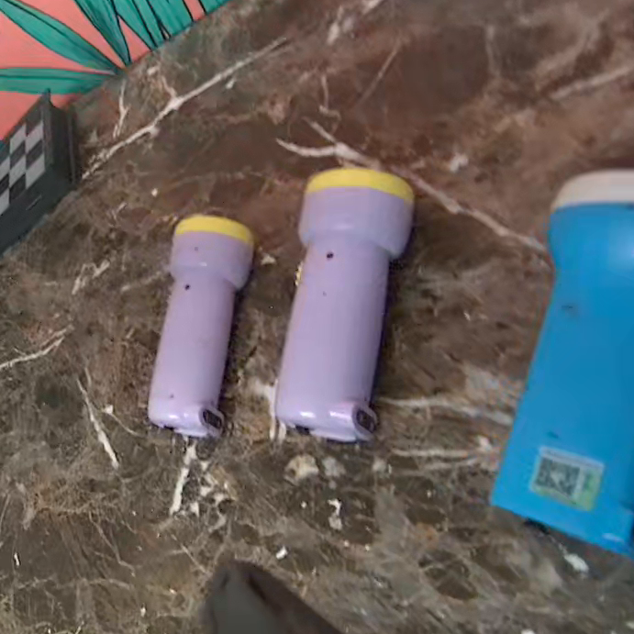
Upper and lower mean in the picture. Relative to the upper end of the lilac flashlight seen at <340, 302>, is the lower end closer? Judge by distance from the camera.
yes
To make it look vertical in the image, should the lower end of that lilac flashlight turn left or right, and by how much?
turn it right by 10 deg
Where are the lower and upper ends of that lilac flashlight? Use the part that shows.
<317, 435> and <363, 168>
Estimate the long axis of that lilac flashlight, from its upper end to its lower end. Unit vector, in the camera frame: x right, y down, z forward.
[-0.18, 0.95, -0.27]
